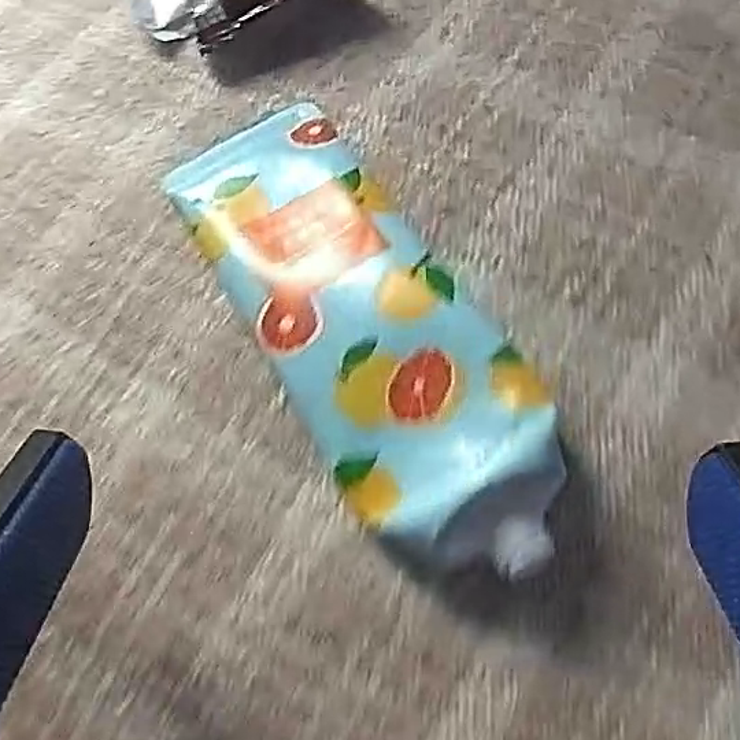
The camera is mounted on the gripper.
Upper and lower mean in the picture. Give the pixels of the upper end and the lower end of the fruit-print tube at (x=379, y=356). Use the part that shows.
(x=227, y=132) and (x=537, y=575)

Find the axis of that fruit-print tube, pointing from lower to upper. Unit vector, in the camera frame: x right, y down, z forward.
x=-0.49, y=-0.73, z=0.47

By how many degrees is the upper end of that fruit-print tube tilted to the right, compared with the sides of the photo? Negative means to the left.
-35

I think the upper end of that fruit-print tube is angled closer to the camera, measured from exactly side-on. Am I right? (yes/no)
no

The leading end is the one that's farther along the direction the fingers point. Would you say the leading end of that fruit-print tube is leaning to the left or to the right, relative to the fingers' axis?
to the left

